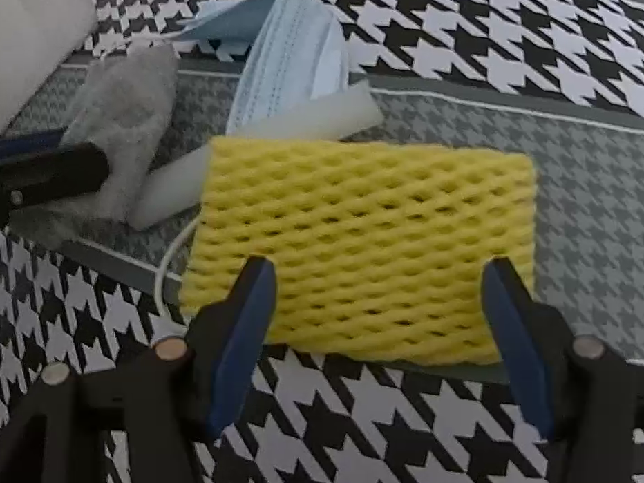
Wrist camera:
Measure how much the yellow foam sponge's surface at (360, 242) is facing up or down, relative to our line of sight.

8 degrees up

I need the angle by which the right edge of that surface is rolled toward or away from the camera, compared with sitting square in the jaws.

1 degree toward

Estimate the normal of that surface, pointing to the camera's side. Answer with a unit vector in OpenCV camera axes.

[-0.14, -0.14, -0.98]

